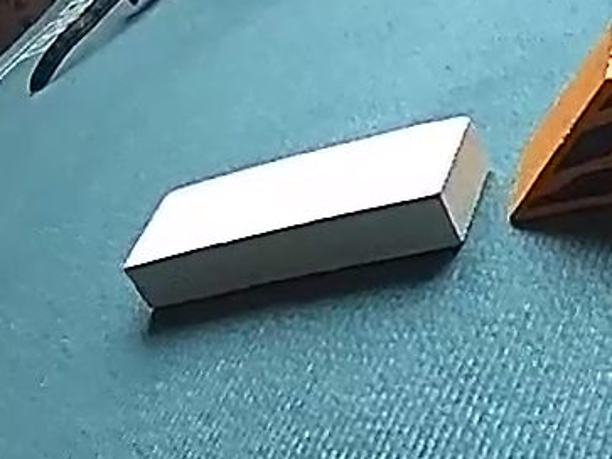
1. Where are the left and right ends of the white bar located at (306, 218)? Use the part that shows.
(124, 271) and (490, 173)
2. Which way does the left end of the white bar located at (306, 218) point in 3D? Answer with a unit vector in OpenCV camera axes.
[-0.85, 0.20, 0.49]
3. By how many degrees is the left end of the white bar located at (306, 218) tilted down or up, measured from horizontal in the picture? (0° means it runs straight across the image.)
15 degrees down.
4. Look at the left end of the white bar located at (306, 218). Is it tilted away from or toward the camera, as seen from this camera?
Away from the camera.
